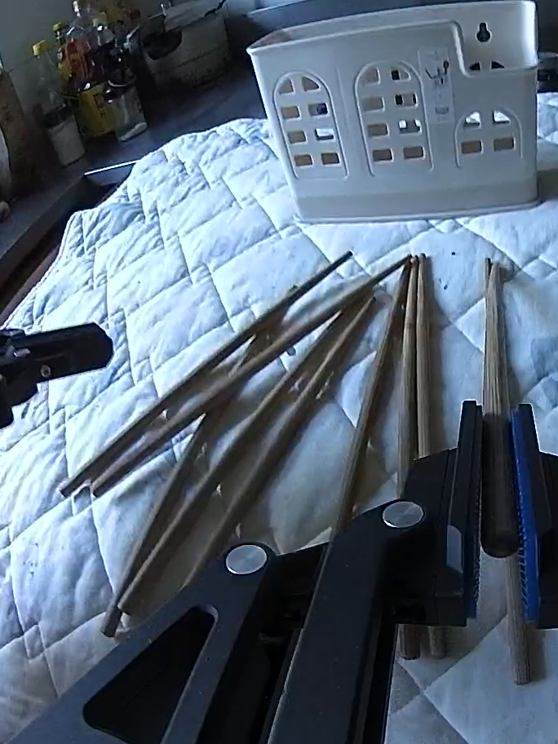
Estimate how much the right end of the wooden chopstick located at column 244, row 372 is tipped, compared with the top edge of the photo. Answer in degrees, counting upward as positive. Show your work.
Ends: right column 405, row 258; left column 92, row 490
Result: 36

